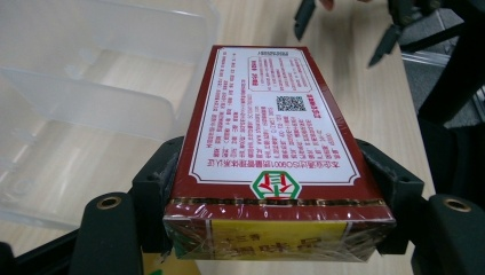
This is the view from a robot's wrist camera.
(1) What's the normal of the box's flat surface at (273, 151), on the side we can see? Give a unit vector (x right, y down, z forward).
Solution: [0.04, -0.70, -0.71]
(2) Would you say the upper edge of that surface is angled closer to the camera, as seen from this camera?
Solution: No
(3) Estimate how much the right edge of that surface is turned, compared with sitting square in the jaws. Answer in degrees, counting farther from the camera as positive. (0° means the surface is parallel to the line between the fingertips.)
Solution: 2
